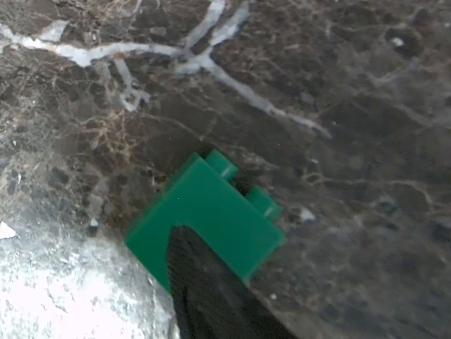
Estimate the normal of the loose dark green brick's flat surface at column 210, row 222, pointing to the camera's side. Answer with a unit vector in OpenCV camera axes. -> (0.17, 0.14, -0.98)
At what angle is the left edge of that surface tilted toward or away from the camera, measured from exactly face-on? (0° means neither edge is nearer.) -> toward the camera by 7°
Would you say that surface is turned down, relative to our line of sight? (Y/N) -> Y
